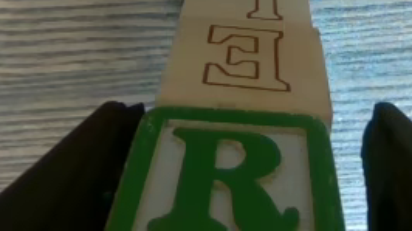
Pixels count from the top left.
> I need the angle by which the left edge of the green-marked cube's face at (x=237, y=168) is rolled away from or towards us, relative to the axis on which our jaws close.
towards by 1°
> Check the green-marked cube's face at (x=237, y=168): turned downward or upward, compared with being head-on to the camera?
up
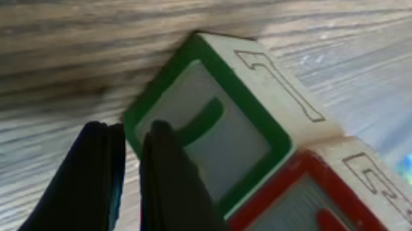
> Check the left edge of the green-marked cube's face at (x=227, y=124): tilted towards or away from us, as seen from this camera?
away
